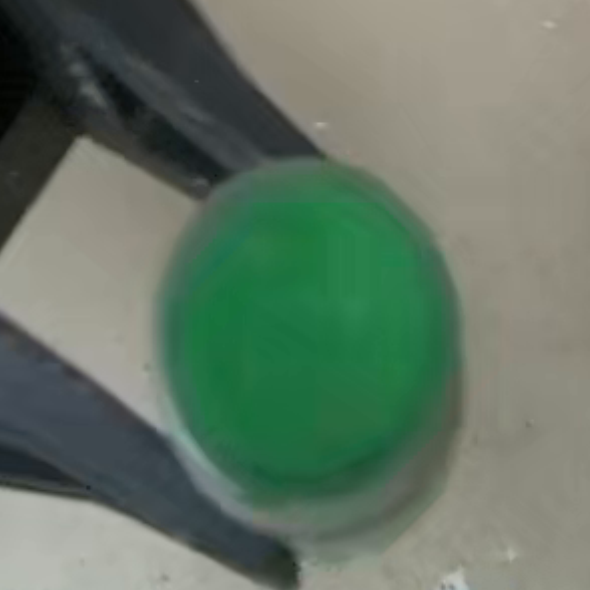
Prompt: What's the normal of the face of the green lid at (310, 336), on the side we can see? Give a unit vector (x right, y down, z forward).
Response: x=-0.12, y=-0.30, z=-0.95

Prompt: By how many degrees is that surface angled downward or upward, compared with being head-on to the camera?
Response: 16 deg up.

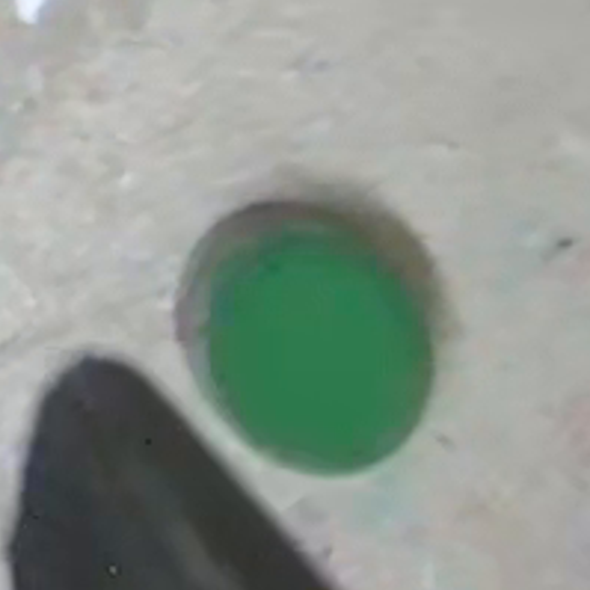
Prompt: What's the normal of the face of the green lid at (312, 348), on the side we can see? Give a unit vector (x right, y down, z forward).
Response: x=0.23, y=0.20, z=-0.95

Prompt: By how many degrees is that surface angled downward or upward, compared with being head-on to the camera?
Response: 13 deg down.

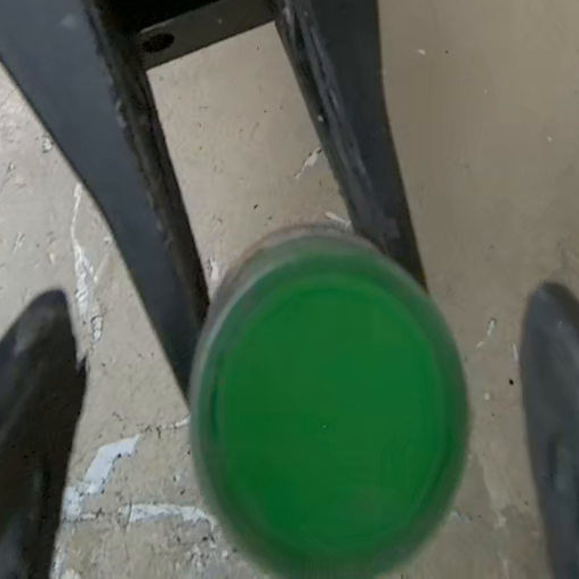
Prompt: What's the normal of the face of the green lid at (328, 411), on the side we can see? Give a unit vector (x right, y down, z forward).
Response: x=0.03, y=0.06, z=-1.00

